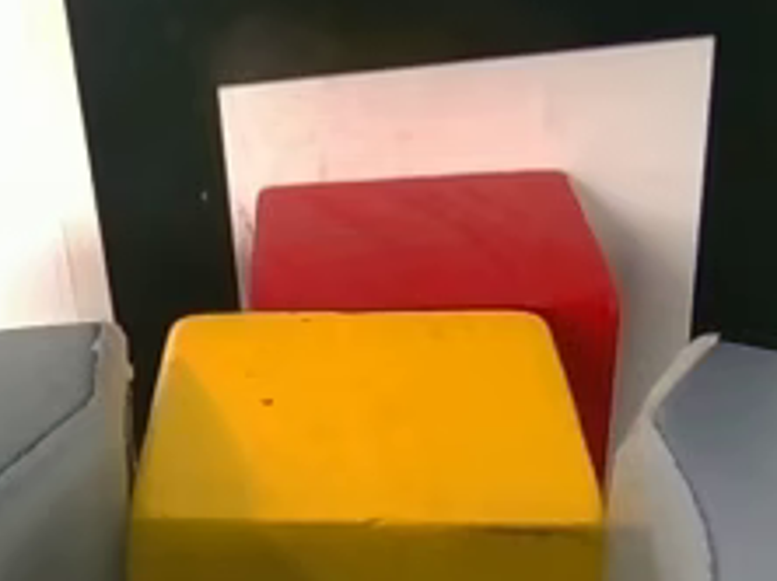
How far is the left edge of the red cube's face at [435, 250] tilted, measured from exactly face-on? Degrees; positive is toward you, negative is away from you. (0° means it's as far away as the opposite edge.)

2

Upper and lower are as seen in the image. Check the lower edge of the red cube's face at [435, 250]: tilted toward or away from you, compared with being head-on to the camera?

Toward

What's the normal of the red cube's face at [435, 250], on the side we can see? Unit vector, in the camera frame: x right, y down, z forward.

[0.00, -0.90, -0.43]

